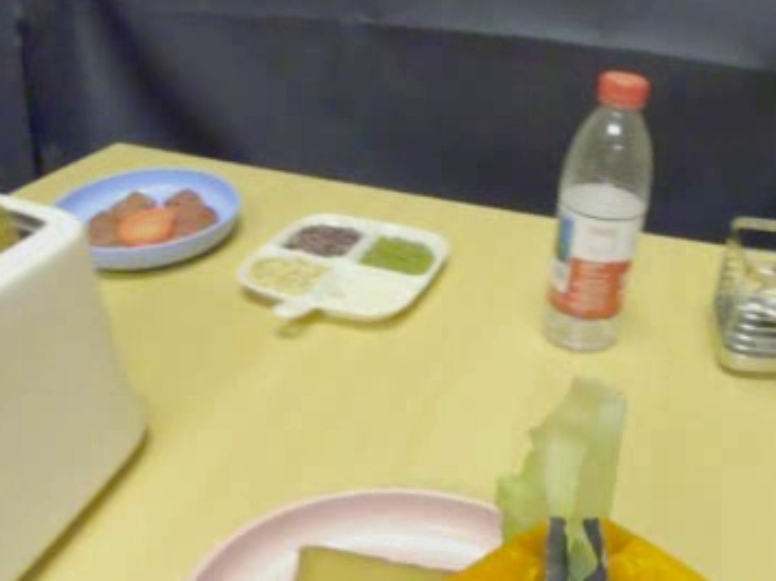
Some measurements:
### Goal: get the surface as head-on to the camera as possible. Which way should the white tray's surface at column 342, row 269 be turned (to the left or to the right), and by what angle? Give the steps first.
Normal (right, down, forward): (-0.01, -0.83, -0.55)
Result: Turn it 4° right

